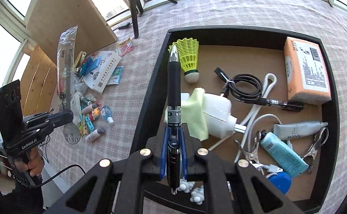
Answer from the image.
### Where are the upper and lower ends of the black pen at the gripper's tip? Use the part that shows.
(x=174, y=45) and (x=173, y=194)

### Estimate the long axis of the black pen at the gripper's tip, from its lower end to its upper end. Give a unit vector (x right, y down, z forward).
(0.00, -1.00, -0.07)

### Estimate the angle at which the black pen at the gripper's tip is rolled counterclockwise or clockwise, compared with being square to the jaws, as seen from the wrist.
0°

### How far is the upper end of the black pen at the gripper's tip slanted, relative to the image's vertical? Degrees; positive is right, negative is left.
0

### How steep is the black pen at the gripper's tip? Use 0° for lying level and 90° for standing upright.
20°

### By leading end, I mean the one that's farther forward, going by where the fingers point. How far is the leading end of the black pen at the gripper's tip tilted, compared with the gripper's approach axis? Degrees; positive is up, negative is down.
72

